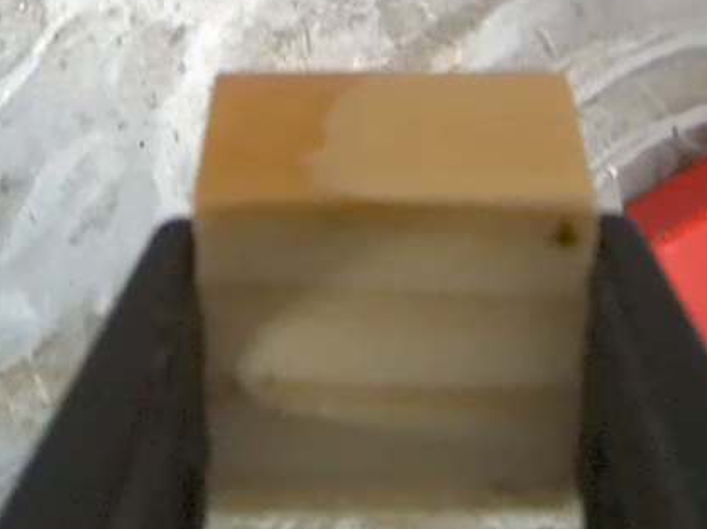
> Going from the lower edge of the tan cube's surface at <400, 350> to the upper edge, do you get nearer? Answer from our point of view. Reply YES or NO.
YES
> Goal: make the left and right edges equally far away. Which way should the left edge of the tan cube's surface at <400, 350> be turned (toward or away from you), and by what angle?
turn it 4 degrees away from me
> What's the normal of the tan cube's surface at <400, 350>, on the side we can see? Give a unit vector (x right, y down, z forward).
(0.02, 0.64, -0.77)
